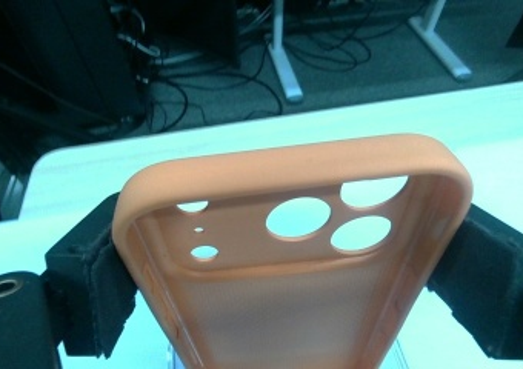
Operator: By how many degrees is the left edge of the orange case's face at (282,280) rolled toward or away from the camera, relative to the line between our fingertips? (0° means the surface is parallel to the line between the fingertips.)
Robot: toward the camera by 3 degrees
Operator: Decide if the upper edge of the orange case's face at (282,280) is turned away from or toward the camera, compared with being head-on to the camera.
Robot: toward the camera
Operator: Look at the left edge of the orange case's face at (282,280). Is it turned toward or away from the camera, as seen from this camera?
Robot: toward the camera
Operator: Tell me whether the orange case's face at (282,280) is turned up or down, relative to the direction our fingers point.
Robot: down
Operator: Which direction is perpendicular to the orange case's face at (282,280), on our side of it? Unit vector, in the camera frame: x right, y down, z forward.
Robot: (0.07, 0.61, -0.79)
